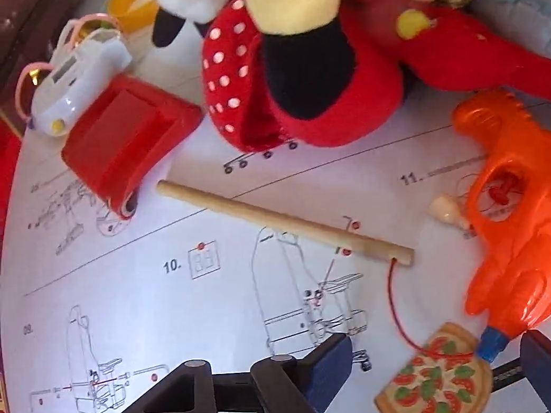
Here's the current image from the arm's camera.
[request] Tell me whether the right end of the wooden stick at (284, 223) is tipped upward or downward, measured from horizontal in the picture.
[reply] down
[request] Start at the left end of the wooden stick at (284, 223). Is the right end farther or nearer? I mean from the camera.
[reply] nearer
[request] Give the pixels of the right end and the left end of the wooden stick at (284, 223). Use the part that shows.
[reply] (414, 259) and (157, 185)
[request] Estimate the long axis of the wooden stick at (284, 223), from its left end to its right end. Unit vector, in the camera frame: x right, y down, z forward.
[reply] x=0.87, y=0.24, z=-0.42
